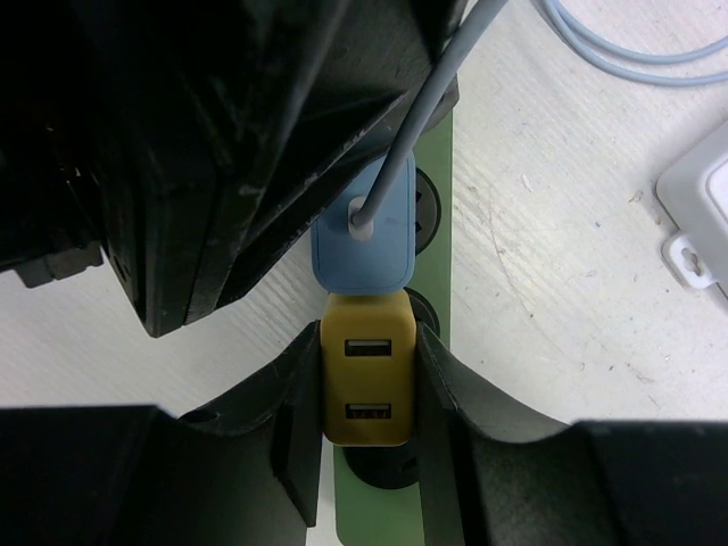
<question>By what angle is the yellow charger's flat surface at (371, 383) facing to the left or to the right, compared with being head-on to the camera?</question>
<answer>right by 1 degree</answer>
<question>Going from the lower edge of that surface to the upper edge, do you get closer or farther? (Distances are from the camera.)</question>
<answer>closer</answer>
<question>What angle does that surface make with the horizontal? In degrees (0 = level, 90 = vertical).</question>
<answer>3 degrees</answer>
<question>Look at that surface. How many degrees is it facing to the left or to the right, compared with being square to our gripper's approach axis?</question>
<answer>right by 1 degree</answer>
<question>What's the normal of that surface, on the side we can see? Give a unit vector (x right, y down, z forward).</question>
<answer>x=-0.01, y=0.10, z=-1.00</answer>
